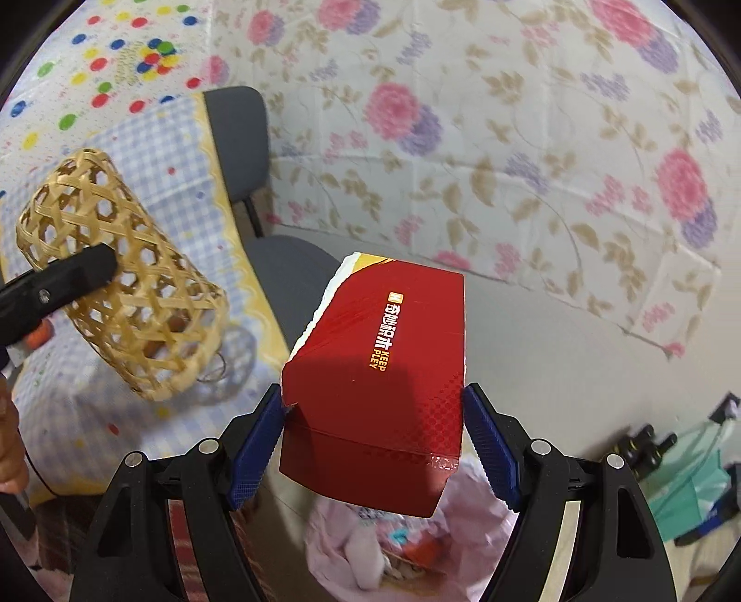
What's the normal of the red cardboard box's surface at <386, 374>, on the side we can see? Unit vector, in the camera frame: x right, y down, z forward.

[0.05, -0.74, -0.67]

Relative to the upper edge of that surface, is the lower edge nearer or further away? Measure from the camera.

nearer

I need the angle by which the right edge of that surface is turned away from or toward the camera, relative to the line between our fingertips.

3 degrees away from the camera

